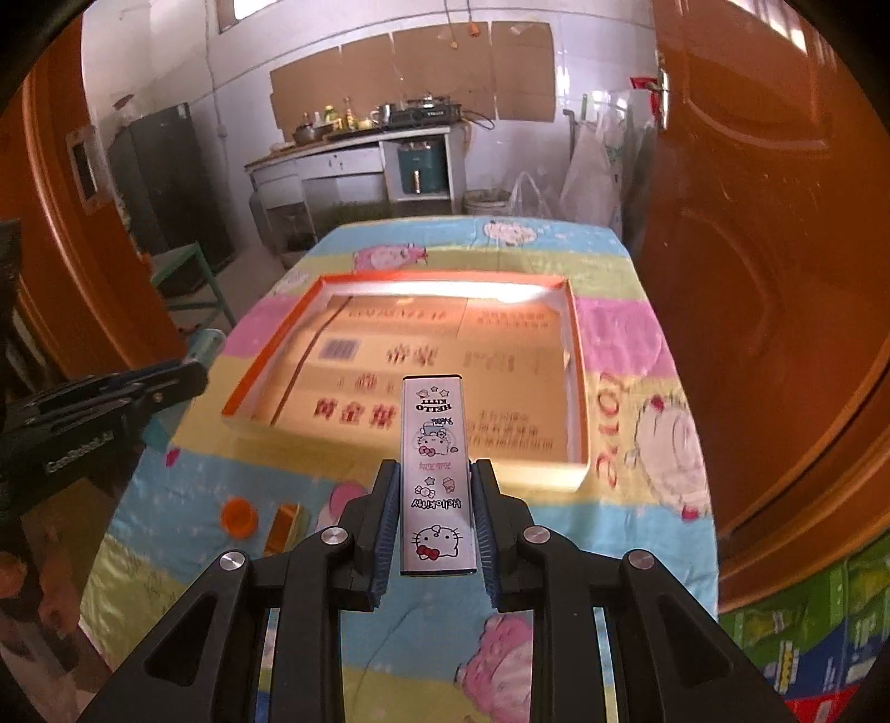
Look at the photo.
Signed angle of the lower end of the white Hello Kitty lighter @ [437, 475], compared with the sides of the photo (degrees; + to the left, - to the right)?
-2
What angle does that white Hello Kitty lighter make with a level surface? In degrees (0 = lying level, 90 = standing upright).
9 deg
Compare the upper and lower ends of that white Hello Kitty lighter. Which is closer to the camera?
The lower end
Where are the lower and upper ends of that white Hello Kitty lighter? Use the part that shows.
[441, 575] and [433, 374]
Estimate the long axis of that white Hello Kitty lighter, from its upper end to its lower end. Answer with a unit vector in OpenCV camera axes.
[0.05, 0.79, -0.61]
